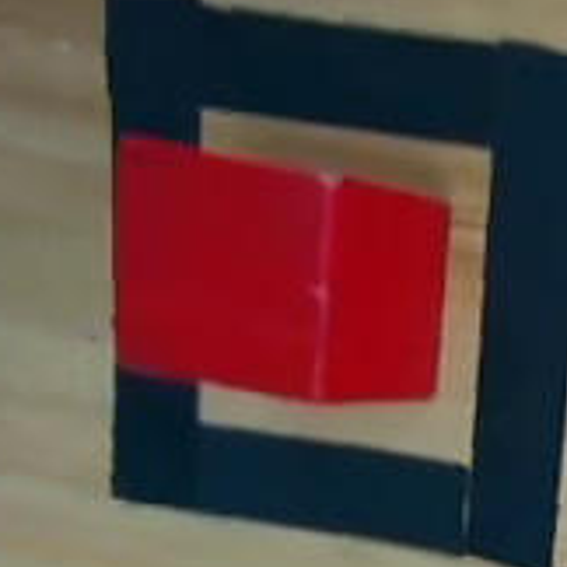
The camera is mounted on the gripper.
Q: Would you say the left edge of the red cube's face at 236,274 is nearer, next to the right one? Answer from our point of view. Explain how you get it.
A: Normal (right, down, forward): x=-0.56, y=0.11, z=-0.82
Result: No.
